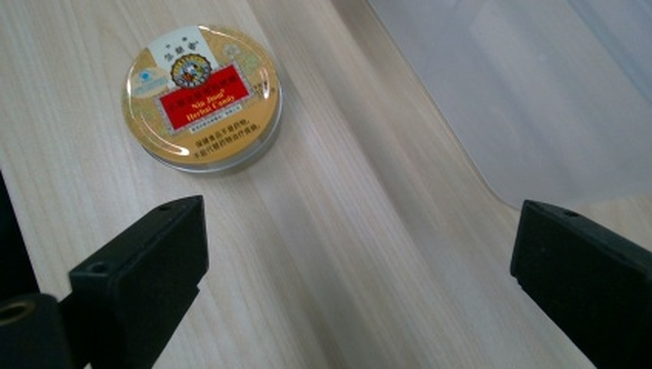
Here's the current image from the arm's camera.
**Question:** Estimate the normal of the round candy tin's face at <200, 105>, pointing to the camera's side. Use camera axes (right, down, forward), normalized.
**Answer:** x=0.04, y=-0.25, z=-0.97

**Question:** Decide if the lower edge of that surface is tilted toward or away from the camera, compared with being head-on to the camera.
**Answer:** toward

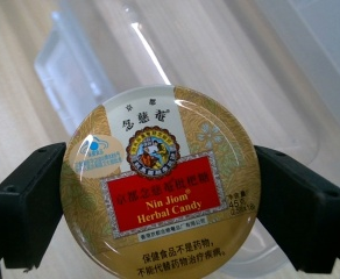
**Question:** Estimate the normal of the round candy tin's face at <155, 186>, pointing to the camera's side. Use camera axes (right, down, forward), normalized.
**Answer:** x=0.16, y=-0.04, z=-0.99

